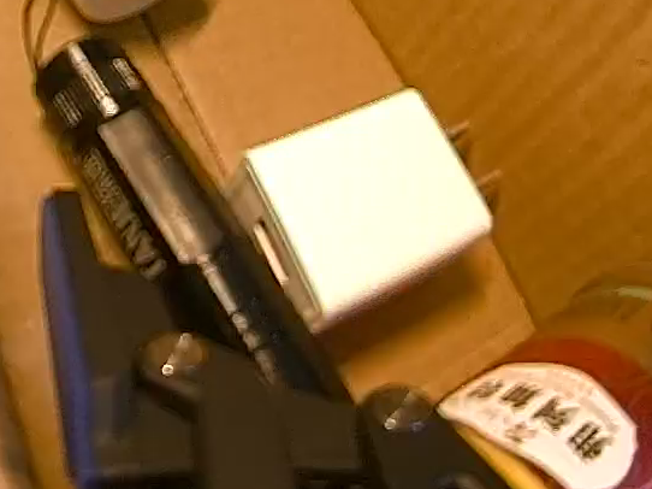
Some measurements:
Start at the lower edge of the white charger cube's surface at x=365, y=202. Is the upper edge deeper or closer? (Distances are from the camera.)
deeper

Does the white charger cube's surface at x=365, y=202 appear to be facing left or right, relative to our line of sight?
right

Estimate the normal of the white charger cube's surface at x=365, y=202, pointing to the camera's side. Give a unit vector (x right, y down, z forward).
(0.37, -0.35, -0.86)

